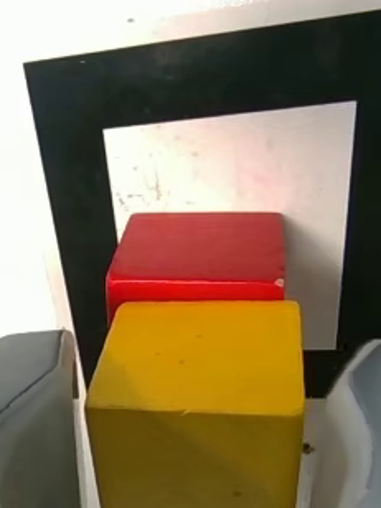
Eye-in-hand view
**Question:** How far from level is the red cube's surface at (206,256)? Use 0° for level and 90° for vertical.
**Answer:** 90 degrees

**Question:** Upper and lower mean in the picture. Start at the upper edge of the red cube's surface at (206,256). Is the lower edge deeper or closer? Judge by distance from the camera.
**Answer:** closer

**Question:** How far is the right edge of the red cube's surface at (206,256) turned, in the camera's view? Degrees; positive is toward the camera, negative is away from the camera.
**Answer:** -1

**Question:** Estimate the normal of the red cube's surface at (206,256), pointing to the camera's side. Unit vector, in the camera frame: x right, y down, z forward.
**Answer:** x=0.00, y=-0.91, z=-0.42

